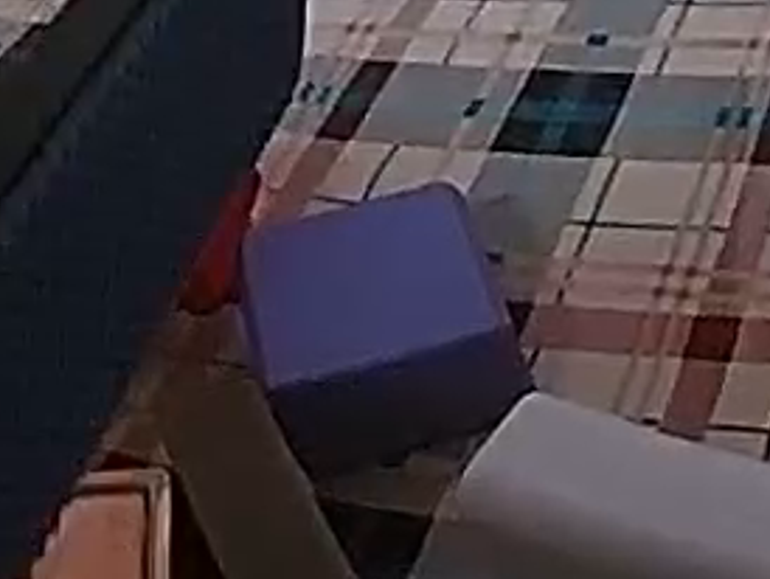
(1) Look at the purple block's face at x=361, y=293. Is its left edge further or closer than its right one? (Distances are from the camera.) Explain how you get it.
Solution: Normal (right, down, forward): (-0.26, -0.70, -0.66)
Result: Further.
